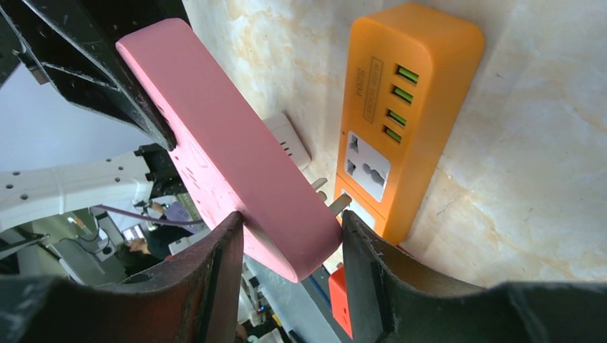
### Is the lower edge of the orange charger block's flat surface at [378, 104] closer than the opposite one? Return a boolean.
False

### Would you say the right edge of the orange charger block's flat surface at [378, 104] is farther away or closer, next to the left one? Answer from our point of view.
Closer.

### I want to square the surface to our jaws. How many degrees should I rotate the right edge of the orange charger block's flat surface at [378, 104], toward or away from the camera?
Turn it 56° away from the camera.

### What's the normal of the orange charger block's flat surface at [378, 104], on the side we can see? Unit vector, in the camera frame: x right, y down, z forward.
[-0.83, 0.41, -0.39]

